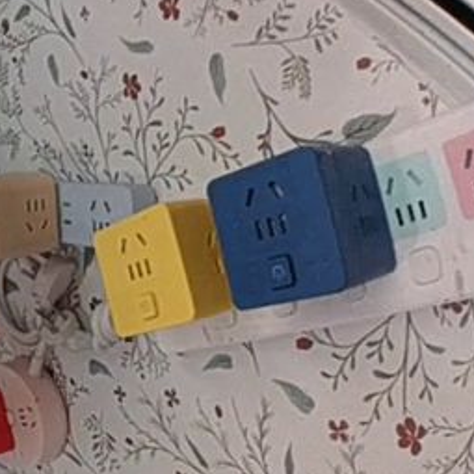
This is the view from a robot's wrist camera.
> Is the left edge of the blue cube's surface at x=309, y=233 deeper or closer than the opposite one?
Deeper.
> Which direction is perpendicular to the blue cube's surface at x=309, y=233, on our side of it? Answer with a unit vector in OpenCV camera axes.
x=-0.55, y=0.08, z=-0.83
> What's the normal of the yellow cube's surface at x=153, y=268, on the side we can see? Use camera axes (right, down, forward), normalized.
x=-0.57, y=0.10, z=-0.81
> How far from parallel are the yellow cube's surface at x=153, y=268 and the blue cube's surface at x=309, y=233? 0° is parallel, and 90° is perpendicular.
2°.
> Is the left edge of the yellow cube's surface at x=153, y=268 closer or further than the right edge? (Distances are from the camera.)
Further.
